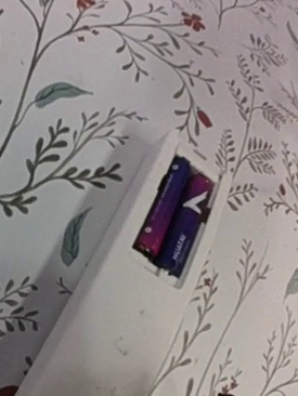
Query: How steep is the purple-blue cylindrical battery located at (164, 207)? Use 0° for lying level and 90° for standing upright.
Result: 1 degree
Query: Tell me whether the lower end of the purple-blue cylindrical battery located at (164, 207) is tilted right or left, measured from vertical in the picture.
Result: left
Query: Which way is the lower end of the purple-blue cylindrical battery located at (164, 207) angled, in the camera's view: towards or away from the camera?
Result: towards
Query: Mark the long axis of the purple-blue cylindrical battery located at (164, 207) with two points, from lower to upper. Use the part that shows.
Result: (142, 255) and (184, 158)
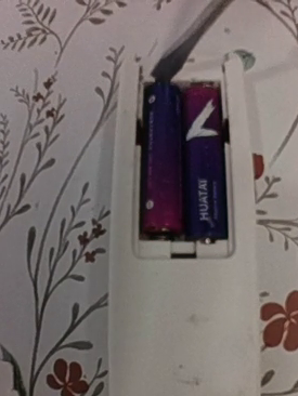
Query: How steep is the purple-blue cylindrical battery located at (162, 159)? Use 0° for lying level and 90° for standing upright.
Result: 7 degrees
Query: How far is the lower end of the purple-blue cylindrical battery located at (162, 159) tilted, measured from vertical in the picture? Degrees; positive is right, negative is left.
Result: 0
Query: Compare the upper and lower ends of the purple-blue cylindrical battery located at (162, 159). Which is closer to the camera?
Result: lower
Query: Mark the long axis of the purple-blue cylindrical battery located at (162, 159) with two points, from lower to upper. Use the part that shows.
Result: (162, 236) and (162, 82)
